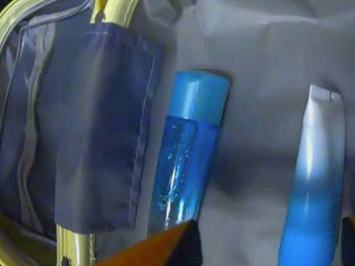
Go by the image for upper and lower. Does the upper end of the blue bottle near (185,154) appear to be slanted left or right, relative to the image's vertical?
Right.
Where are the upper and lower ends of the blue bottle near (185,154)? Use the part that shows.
(205,72) and (168,237)
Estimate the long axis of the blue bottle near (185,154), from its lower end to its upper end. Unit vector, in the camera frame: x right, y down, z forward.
(0.21, -0.98, -0.02)
